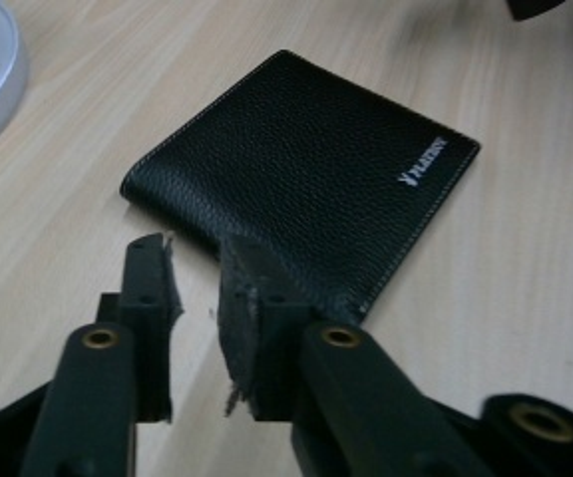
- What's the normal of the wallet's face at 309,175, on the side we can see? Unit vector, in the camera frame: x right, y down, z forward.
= [0.20, -0.53, -0.82]
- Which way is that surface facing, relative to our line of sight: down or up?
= Up
